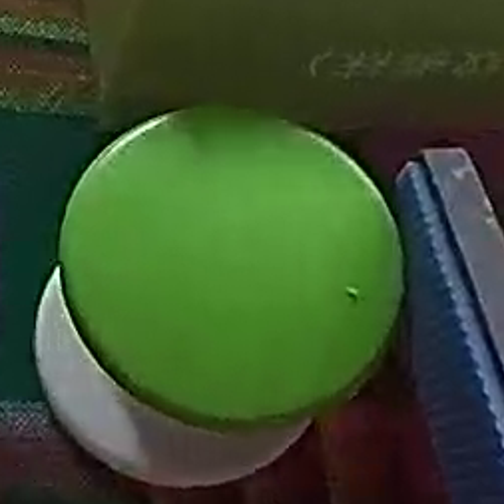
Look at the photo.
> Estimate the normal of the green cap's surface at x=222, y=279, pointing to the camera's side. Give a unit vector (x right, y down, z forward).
[0.21, -0.34, -0.92]
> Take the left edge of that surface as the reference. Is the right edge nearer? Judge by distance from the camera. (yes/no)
no
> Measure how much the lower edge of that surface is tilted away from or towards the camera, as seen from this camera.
19° towards the camera
